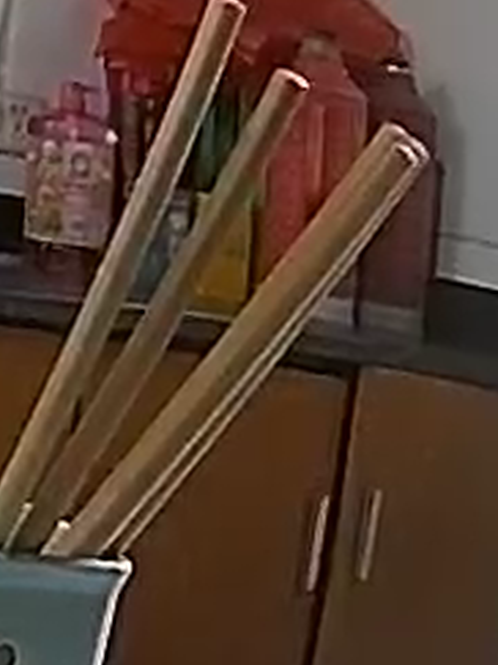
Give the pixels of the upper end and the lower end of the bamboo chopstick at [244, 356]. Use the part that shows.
[406, 137] and [72, 571]

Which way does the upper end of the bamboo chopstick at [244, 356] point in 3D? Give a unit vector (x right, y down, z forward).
[0.63, -0.77, -0.10]

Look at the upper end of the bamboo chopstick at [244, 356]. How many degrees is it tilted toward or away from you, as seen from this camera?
7 deg toward

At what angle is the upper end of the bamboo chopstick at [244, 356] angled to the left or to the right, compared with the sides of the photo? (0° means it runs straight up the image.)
38 deg right

